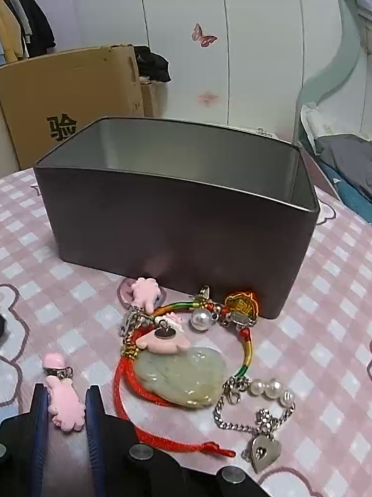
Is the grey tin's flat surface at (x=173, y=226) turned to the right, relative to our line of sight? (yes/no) no
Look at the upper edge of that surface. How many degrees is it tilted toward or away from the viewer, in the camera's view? toward the viewer by 34 degrees
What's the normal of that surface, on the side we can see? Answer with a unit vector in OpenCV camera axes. (-0.25, 0.59, -0.77)
